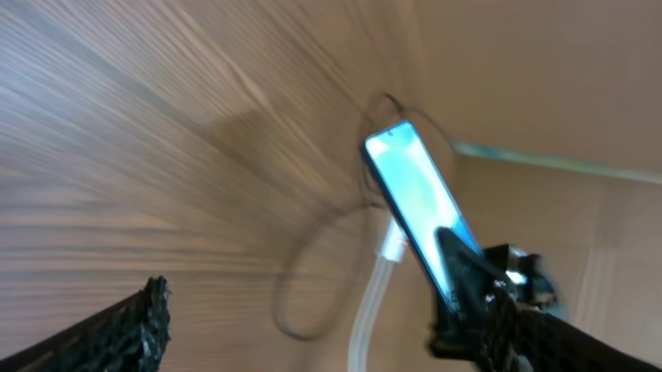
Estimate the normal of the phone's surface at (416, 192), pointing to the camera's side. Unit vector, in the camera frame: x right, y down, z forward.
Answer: (0.53, -0.24, -0.82)
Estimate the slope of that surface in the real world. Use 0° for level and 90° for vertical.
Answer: 35°.
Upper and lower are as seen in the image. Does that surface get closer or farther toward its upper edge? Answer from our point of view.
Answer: Farther.
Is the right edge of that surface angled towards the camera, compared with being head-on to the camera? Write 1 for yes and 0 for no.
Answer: 0
